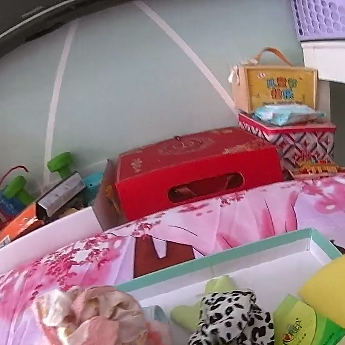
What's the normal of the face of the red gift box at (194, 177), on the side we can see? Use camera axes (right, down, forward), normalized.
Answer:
(0.07, -0.02, -1.00)
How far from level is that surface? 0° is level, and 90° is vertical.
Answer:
70 degrees.
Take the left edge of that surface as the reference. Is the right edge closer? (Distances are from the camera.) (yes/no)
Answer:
No.
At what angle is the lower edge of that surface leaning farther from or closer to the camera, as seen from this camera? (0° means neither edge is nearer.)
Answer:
0 degrees.
